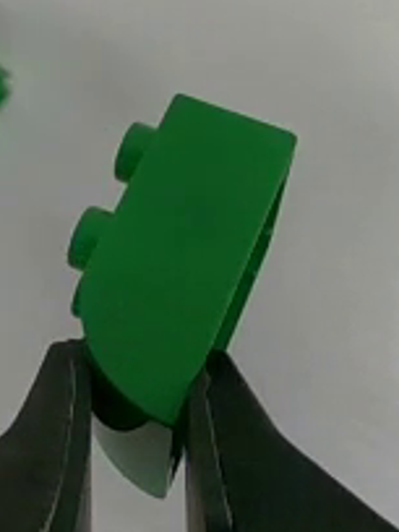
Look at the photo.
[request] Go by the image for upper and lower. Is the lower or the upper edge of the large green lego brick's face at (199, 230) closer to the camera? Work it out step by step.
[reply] Normal (right, down, forward): x=0.05, y=-0.41, z=-0.91
Result: Lower
